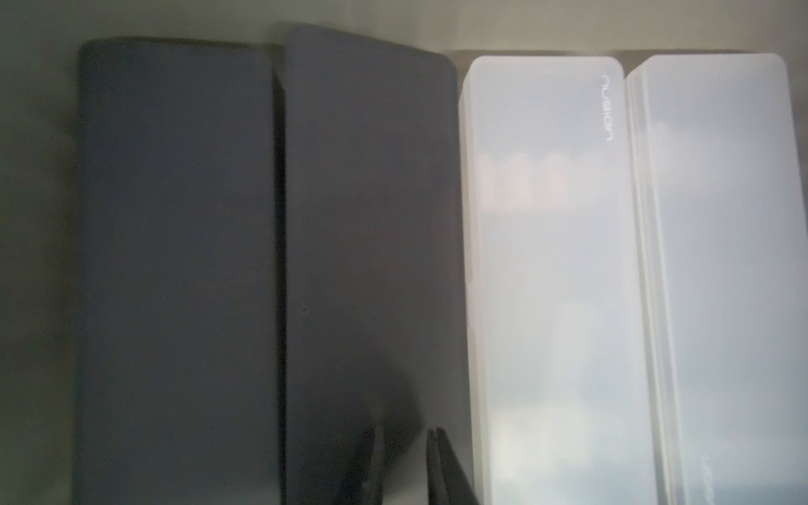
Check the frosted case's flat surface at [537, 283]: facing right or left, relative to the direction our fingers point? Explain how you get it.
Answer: Normal (right, down, forward): [0.13, -0.14, -0.98]
Fingers: [0.00, -0.41, 0.91]
Result: Right.
